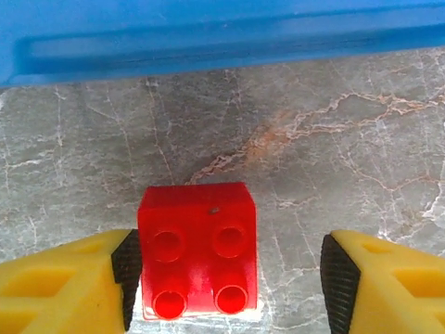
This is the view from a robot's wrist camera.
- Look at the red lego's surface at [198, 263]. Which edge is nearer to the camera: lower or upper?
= the upper edge
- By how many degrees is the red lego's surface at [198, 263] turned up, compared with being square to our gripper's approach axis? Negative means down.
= 19
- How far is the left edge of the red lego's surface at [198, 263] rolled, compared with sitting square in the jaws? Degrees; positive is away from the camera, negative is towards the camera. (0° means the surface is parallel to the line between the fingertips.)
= -5
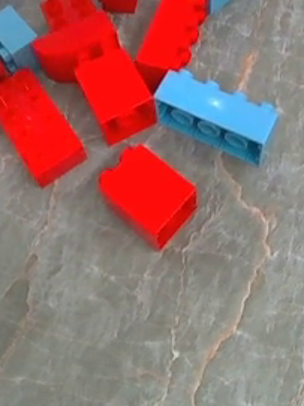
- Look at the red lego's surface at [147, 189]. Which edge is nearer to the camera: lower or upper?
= the lower edge
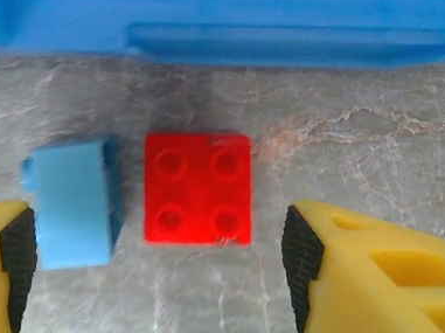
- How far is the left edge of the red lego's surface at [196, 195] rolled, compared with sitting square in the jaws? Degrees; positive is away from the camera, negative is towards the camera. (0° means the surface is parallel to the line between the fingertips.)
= 1
